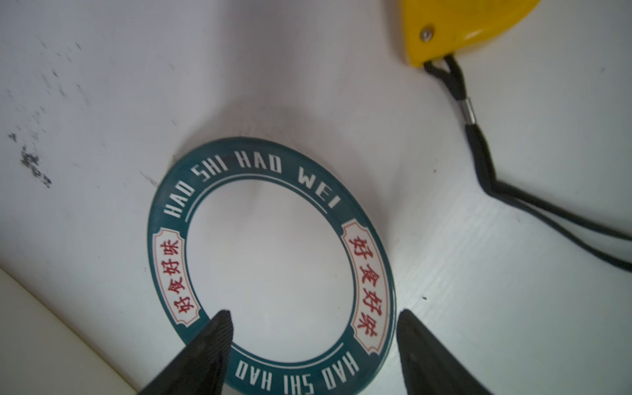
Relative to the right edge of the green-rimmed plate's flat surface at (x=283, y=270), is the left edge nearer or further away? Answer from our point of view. further away
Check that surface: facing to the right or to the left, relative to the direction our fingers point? to the left
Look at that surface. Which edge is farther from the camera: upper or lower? the lower edge
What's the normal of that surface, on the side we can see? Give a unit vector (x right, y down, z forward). [-0.29, 0.23, -0.93]
